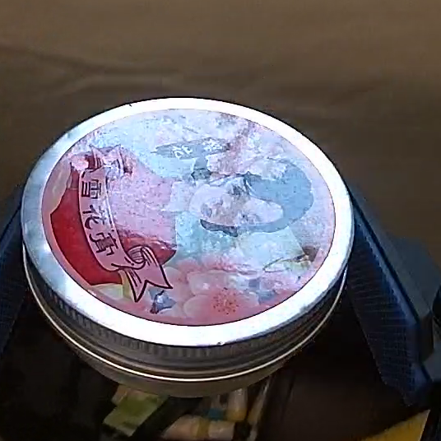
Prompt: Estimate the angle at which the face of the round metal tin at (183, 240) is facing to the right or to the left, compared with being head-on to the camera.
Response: to the right by 4 degrees

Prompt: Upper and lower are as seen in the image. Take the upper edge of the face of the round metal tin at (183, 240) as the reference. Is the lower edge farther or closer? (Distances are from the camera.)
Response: closer

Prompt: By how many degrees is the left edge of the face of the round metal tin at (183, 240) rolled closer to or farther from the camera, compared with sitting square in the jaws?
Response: closer to the camera by 3 degrees

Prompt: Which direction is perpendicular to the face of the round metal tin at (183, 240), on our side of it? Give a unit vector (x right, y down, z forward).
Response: (0.11, -0.62, -0.78)

